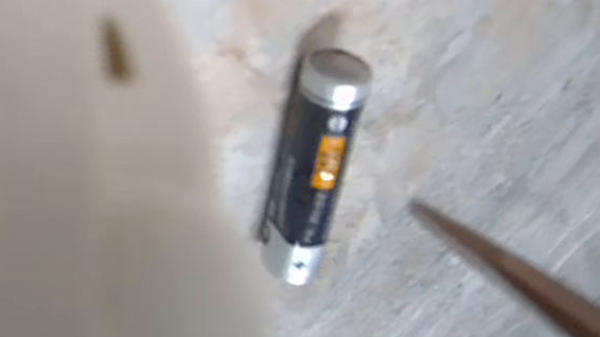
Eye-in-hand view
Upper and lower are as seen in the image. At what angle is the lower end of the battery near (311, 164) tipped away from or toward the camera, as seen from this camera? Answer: Away by 39°
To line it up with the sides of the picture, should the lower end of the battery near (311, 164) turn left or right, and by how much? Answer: Turn it right by 12°
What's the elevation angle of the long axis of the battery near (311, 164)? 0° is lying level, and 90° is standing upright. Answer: 3°
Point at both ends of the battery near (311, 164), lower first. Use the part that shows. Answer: (286, 283) and (334, 48)
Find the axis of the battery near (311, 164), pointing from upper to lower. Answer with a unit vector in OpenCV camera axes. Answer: x=-0.17, y=0.76, z=0.62
